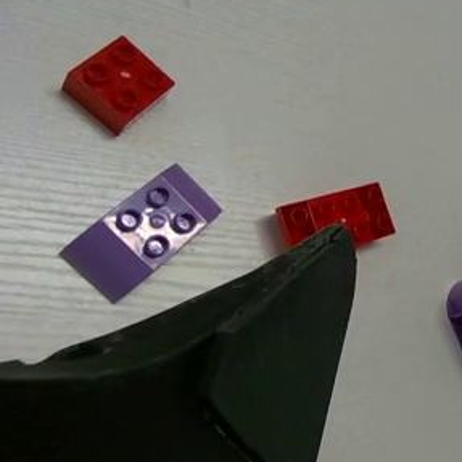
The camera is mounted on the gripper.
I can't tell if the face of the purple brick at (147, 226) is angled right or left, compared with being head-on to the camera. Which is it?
Right.
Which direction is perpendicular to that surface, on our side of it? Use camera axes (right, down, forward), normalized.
(0.32, -0.10, -0.94)
